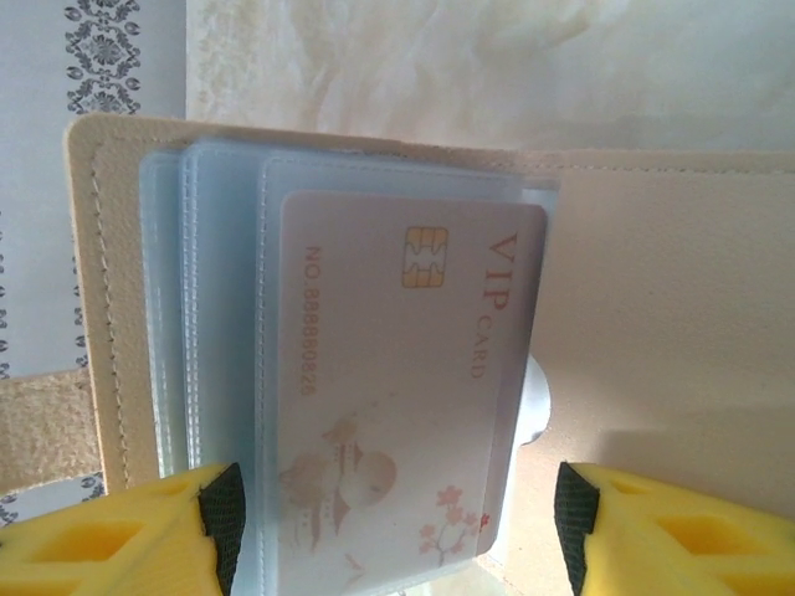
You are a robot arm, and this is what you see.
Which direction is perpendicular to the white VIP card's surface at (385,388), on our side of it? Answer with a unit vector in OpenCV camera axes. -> x=0.41, y=0.26, z=-0.87
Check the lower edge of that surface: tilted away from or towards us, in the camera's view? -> Away from us.
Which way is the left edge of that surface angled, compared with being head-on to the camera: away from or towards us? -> Towards us.
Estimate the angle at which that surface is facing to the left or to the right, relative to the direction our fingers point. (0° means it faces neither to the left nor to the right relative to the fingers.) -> 25° to the right.
